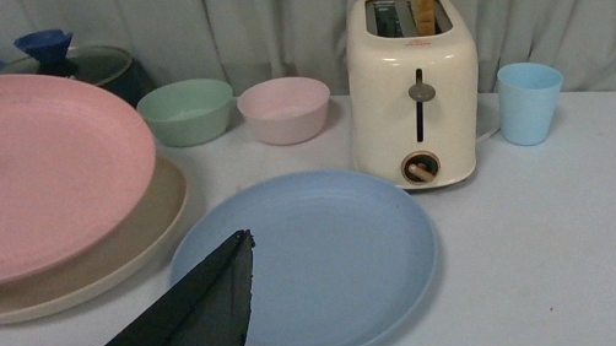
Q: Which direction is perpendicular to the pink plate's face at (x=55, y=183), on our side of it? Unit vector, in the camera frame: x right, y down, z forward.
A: [0.14, -0.62, -0.77]
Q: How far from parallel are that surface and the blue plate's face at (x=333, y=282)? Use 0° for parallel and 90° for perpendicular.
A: 23 degrees
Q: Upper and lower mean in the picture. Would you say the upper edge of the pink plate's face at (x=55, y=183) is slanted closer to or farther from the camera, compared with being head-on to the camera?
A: Farther from the camera
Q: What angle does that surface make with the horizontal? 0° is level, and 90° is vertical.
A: 21 degrees
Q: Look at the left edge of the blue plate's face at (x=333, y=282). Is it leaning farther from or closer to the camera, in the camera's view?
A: Farther from the camera
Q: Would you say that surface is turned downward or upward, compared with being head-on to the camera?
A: Upward
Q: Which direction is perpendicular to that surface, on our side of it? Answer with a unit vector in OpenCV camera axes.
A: [-0.15, -0.80, -0.58]
